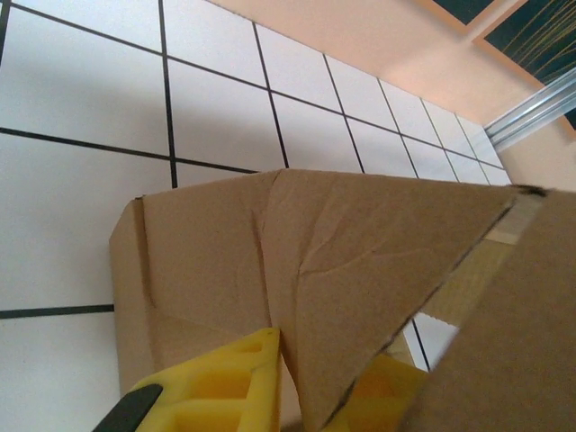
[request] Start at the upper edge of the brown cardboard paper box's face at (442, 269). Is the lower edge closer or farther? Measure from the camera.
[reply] Closer
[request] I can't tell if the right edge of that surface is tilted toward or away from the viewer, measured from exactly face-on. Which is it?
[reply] Toward
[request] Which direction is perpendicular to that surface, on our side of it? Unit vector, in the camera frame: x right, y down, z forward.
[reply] x=-0.73, y=-0.40, z=-0.56
